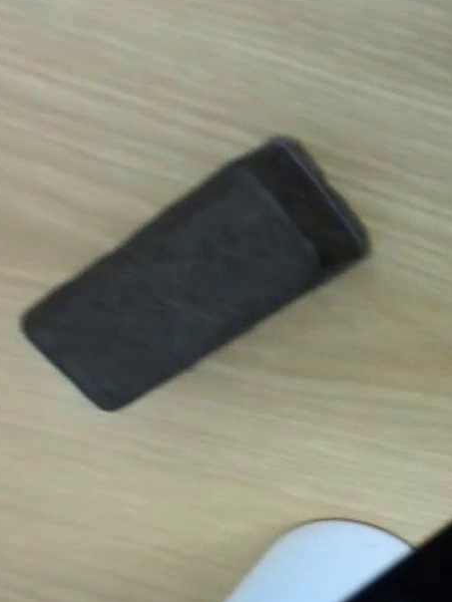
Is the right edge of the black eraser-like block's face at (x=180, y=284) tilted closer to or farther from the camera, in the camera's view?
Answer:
Closer to the camera
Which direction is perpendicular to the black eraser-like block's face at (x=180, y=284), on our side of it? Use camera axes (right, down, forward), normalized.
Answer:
[-0.54, 0.37, -0.75]
